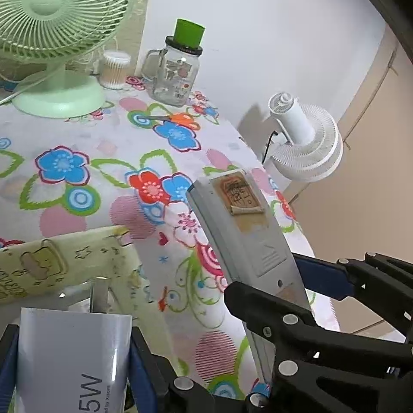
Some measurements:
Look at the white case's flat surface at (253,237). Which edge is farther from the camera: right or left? The right edge
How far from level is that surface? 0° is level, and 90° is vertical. 12 degrees
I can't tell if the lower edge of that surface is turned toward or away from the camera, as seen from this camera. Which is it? Toward the camera
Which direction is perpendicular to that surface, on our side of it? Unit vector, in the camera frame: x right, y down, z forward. (0.47, -0.42, -0.78)
